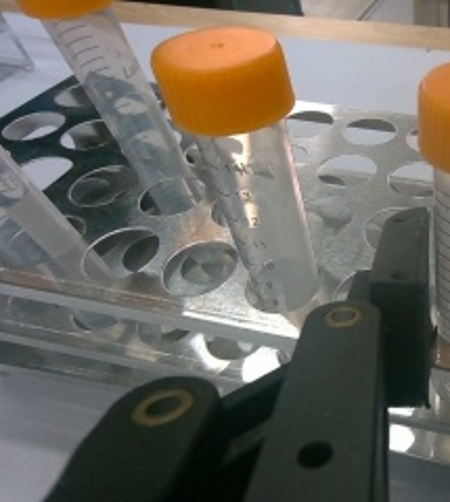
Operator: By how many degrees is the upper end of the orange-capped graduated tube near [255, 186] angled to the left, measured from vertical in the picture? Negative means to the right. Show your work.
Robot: Ends: upper [207, 28]; lower [298, 323]
Result: 17
